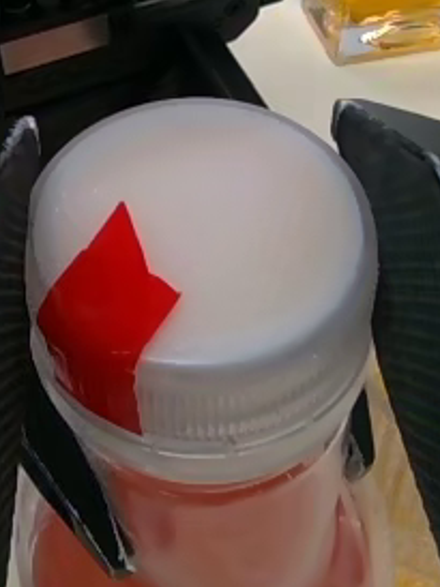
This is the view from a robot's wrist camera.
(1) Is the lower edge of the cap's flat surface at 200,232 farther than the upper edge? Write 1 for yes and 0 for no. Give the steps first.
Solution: Normal (right, down, forward): [0.06, -0.57, -0.82]
Result: 0
